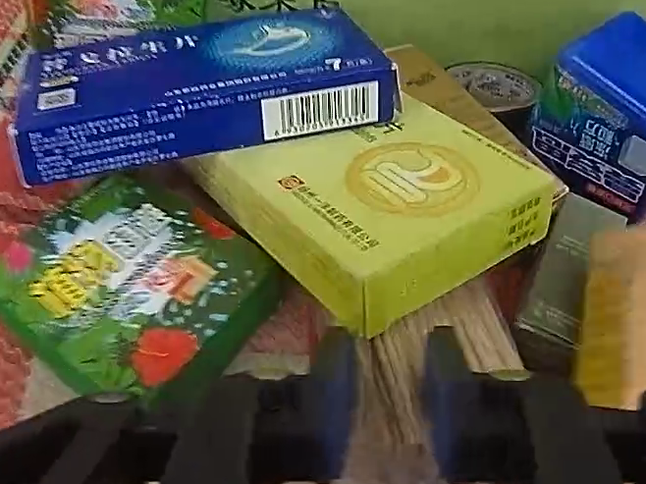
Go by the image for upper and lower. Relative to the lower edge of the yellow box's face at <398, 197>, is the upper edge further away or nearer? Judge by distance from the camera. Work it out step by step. Normal (right, down, forward): x=-0.01, y=-0.72, z=-0.69
Result: further away
